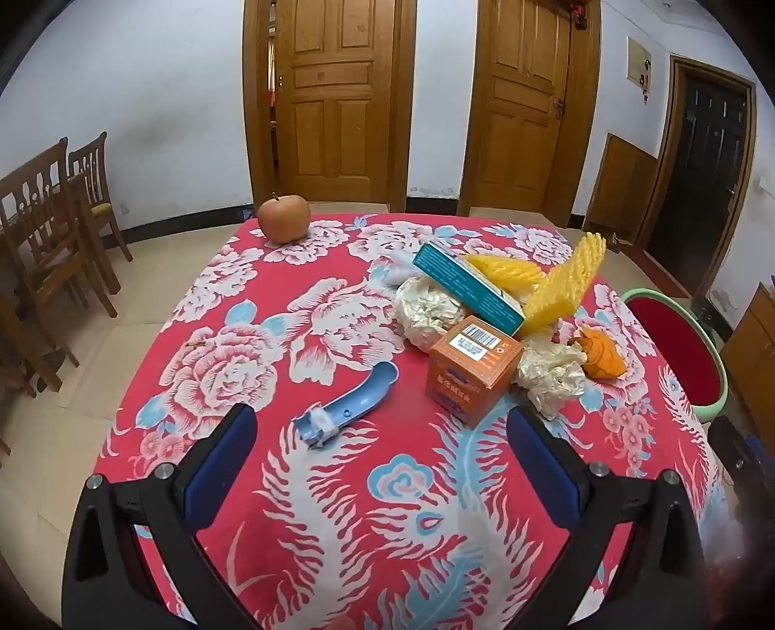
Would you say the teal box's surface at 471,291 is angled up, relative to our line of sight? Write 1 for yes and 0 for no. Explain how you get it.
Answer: Normal (right, down, forward): [-0.29, 0.27, -0.92]
Result: 0
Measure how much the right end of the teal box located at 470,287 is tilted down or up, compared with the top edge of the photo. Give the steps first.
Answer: Ends: right 519,327; left 420,248
Result: down by 38 deg
